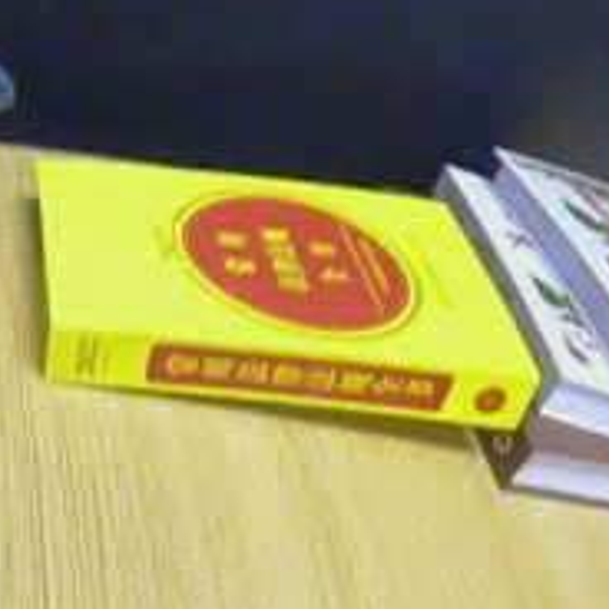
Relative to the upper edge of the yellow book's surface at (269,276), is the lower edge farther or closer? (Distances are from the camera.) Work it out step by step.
Normal (right, down, forward): x=0.25, y=-0.77, z=-0.58
Result: Closer
